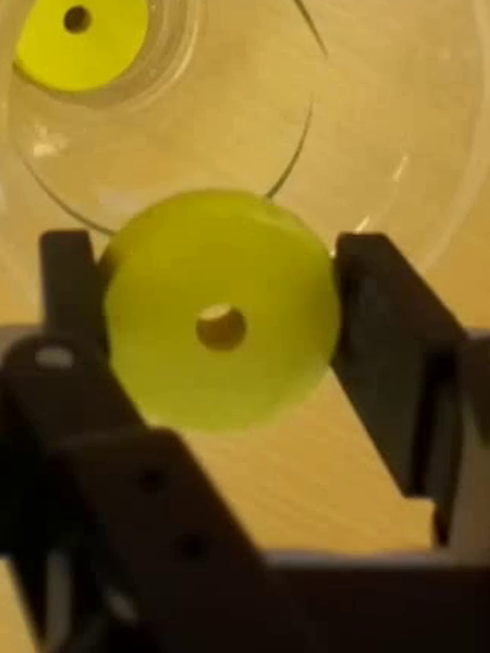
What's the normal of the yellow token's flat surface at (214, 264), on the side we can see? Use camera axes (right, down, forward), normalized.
x=0.18, y=0.29, z=-0.94
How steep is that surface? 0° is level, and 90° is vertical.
14 degrees
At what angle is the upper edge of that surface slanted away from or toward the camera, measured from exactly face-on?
14 degrees toward the camera
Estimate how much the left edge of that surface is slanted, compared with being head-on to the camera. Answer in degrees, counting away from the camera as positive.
-9
